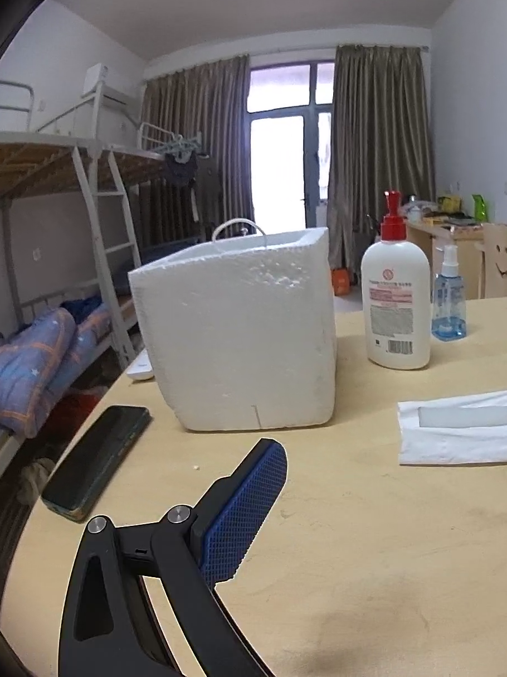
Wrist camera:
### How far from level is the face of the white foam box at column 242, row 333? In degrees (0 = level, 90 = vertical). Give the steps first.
Normal (right, down, forward): x=-0.24, y=0.39, z=-0.89
Up: x=-0.20, y=-0.91, z=-0.35
Result: 90°.

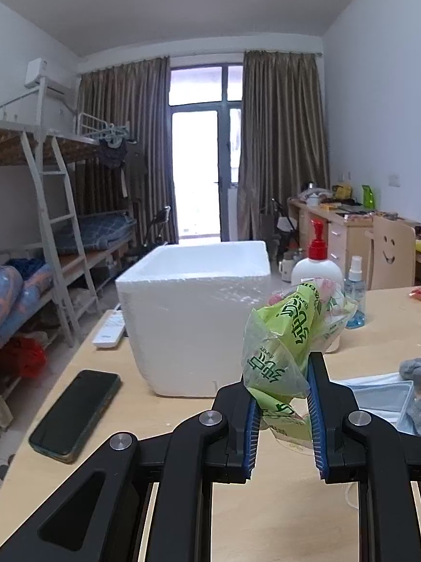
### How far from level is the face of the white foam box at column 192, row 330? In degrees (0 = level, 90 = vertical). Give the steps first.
Normal (right, down, forward): x=-0.13, y=0.33, z=-0.93
Up: x=-0.08, y=-0.94, z=-0.34
Result: 89°.

